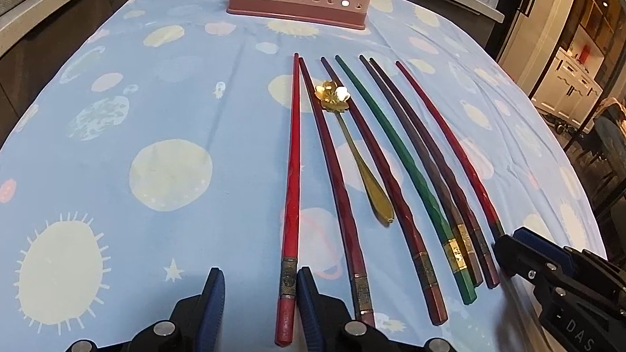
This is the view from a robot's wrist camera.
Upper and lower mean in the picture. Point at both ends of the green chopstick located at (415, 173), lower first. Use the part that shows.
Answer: (470, 303) and (336, 55)
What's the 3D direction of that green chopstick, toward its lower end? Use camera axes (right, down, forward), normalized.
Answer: [0.28, 0.78, -0.56]
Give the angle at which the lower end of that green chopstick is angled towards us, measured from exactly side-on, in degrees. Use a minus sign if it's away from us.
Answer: 33
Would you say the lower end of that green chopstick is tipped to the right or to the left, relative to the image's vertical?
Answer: To the right.
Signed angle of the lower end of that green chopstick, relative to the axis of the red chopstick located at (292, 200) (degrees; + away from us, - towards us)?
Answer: 10
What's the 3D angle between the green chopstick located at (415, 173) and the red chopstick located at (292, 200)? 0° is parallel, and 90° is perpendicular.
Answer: 16°.
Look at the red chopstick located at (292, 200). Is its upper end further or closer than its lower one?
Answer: Further.
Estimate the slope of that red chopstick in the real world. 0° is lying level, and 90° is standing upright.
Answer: 0°.
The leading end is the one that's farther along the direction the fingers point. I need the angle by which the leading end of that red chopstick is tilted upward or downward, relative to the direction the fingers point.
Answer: 41° upward.
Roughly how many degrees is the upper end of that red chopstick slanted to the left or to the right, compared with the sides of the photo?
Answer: 3° to the right.
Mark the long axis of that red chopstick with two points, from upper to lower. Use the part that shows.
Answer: (296, 53) and (282, 346)
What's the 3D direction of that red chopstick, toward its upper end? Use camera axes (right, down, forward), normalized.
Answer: [-0.01, -0.78, 0.63]
